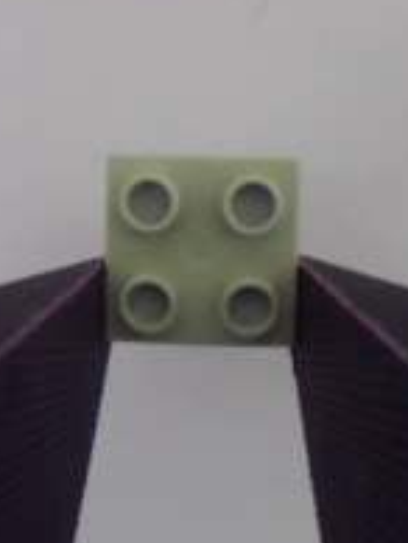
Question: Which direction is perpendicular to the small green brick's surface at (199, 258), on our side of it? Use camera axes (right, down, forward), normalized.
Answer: [-0.04, 0.09, -1.00]

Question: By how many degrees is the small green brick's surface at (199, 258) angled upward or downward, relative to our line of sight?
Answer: 4° downward

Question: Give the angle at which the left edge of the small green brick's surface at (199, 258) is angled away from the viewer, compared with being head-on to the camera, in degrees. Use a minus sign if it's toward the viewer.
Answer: 3

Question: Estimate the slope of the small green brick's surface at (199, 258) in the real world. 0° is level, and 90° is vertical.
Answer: 6°

